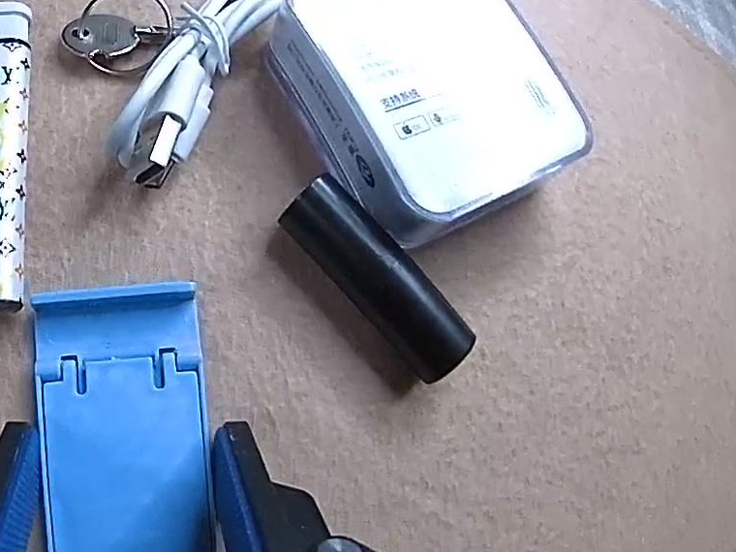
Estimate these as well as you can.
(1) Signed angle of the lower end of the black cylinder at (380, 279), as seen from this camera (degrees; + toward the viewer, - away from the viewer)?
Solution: -6
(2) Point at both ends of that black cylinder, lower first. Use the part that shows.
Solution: (453, 368) and (301, 193)
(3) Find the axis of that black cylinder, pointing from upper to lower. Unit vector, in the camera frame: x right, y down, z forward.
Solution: (0.67, 0.74, 0.09)
